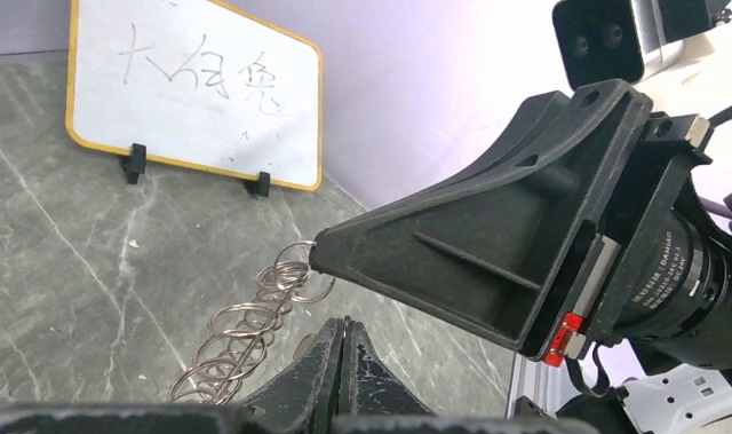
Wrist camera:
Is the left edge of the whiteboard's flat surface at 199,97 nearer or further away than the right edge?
Nearer
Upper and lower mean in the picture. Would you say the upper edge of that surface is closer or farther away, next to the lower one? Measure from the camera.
Farther away
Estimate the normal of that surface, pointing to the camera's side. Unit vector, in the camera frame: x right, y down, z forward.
(0.65, -0.16, -0.75)
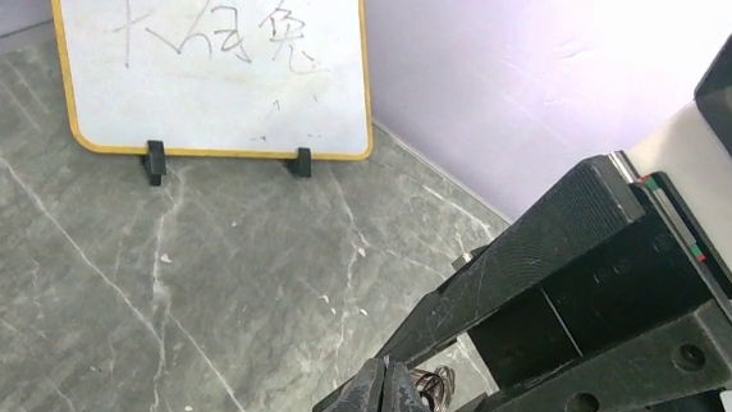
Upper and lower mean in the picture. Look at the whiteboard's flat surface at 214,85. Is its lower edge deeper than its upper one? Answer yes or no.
No
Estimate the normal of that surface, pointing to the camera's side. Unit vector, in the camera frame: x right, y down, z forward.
(0.48, -0.10, -0.87)
